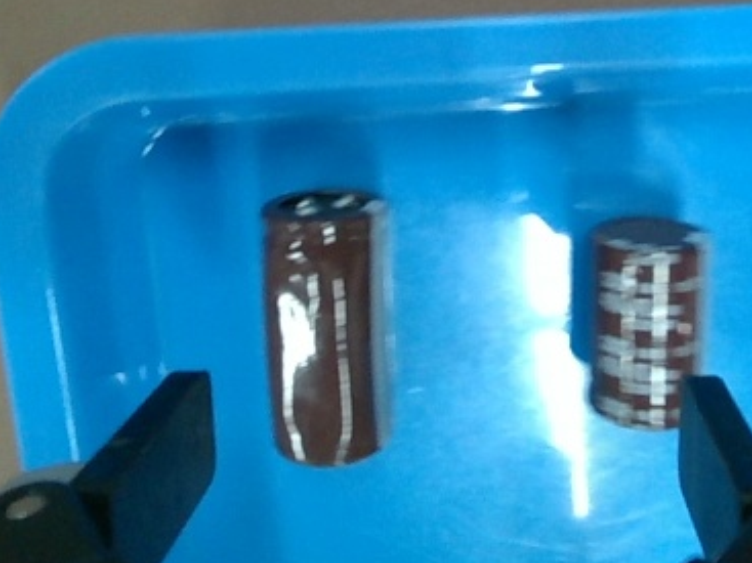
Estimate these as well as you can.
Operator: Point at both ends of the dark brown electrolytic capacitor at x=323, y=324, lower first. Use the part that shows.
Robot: x=327, y=465 and x=320, y=192
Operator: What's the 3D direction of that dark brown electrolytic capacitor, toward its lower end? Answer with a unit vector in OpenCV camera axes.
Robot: (0.02, 0.90, 0.44)
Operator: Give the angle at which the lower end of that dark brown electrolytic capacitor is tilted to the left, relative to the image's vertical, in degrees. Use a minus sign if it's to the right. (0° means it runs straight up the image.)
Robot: -2
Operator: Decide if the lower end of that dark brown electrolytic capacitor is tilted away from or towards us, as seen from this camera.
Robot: Away.
